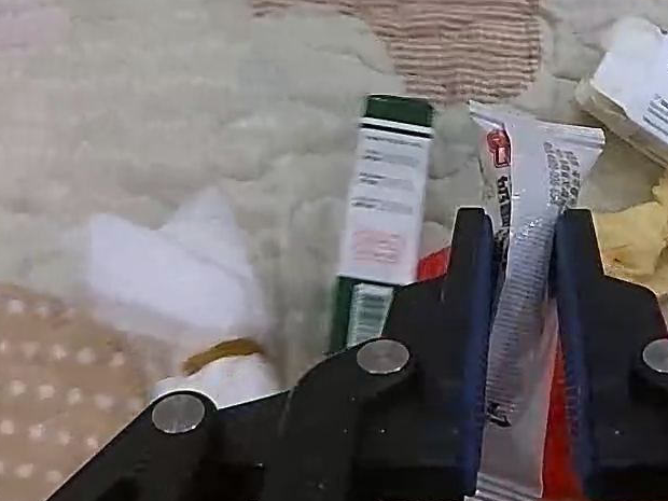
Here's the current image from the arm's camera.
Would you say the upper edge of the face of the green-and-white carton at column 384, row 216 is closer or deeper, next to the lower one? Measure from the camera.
deeper
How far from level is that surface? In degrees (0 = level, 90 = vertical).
3°
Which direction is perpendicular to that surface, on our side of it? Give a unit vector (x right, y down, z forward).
(-0.04, -0.16, -0.99)
